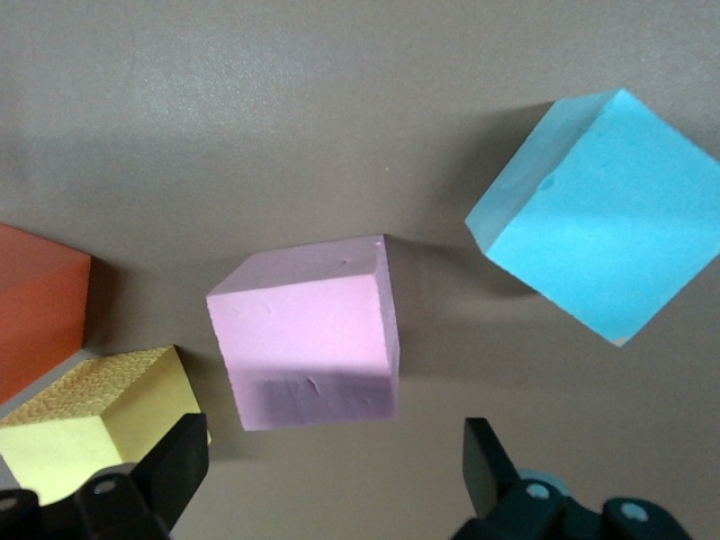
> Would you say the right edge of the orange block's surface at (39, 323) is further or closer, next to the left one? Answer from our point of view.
further
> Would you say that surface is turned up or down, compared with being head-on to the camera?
down
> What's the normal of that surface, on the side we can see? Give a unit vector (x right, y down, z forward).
x=0.94, y=0.34, z=-0.01
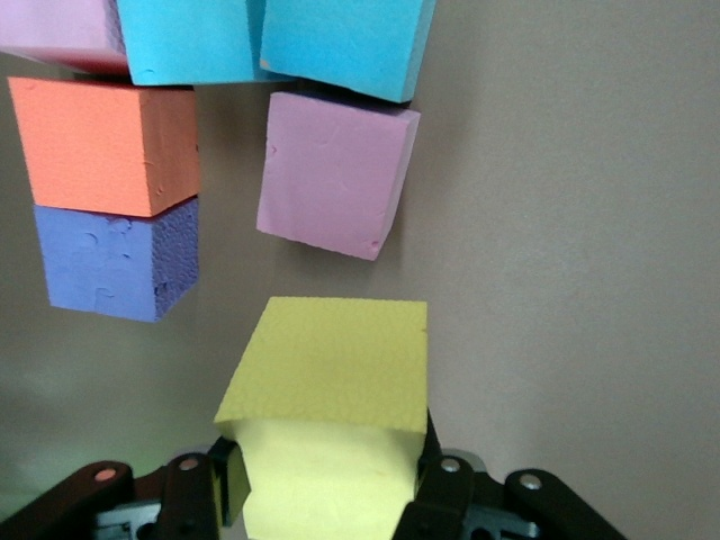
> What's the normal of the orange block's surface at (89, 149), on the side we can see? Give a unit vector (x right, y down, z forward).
x=-0.07, y=0.39, z=-0.92
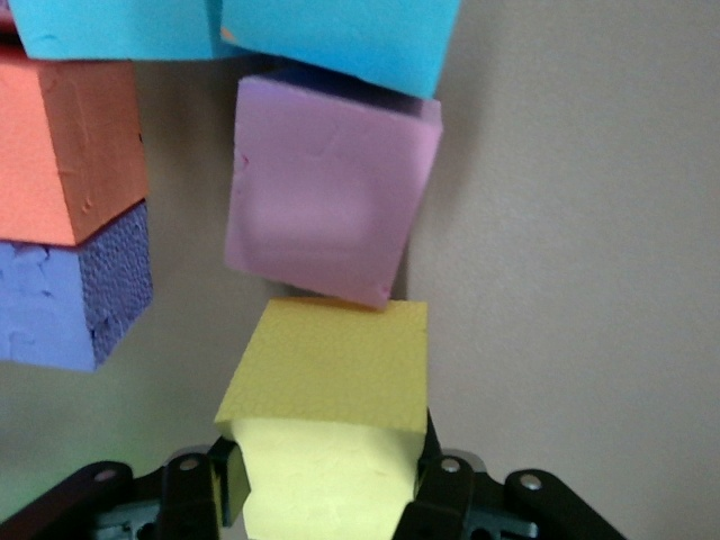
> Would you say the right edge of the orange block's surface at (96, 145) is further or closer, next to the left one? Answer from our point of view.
further
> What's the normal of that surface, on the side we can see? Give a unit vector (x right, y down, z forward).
x=0.99, y=0.13, z=0.04
